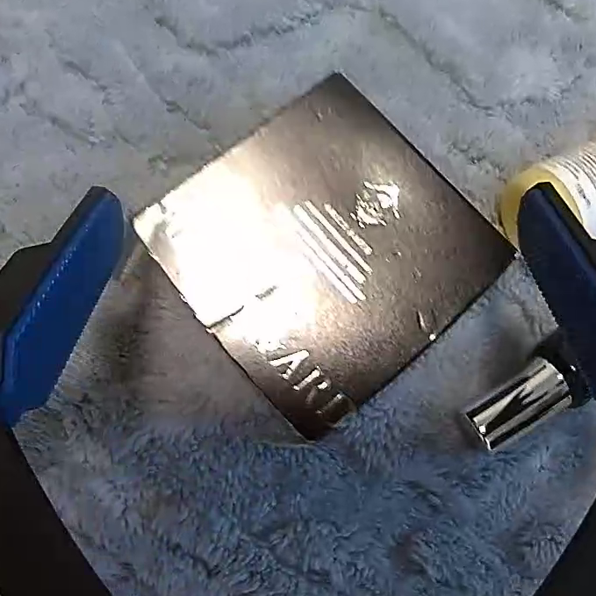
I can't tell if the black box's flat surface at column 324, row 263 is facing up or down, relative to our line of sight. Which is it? up
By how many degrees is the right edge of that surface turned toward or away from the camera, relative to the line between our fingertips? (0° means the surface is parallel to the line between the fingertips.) 2° away
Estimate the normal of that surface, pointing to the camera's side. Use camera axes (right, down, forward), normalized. (0.01, -0.10, -1.00)
